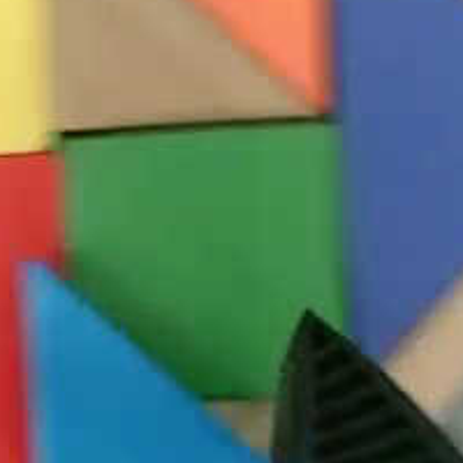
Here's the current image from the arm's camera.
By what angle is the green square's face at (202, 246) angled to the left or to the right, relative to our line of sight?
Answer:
right by 7°
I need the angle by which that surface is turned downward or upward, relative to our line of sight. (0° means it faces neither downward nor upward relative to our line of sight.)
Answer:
down by 7°
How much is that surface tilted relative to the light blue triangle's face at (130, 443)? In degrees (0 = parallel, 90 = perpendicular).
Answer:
2°
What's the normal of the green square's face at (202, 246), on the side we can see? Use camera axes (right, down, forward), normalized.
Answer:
x=0.15, y=0.10, z=-0.98
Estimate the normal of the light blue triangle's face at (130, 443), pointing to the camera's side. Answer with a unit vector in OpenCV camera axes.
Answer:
x=0.14, y=0.06, z=-0.99
